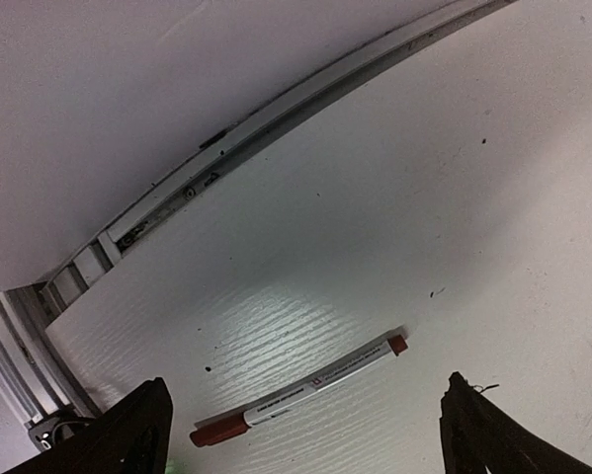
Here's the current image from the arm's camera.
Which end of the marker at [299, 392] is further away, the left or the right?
The left end

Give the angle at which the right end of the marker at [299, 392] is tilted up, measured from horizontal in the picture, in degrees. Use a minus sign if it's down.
28

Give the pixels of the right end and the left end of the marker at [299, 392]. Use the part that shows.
[400, 333] and [192, 442]

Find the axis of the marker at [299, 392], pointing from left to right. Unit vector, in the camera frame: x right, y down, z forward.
x=0.83, y=-0.55, z=-0.10

